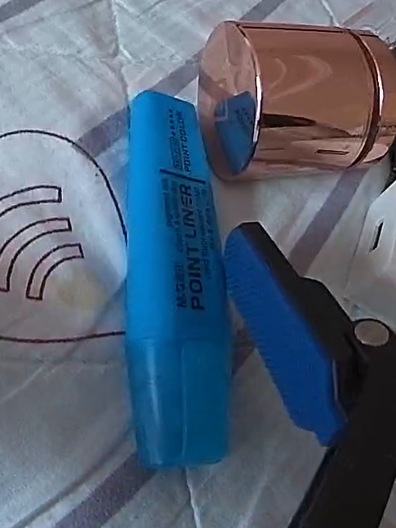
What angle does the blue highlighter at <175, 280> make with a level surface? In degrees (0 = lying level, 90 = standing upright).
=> 2°
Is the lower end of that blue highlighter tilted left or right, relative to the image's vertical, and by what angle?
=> 3° right
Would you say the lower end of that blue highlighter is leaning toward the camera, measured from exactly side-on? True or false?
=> true
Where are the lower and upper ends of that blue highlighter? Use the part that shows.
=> <180, 469> and <157, 89>
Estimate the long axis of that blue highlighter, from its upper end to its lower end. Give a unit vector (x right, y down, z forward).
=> [0.10, 0.91, -0.39]
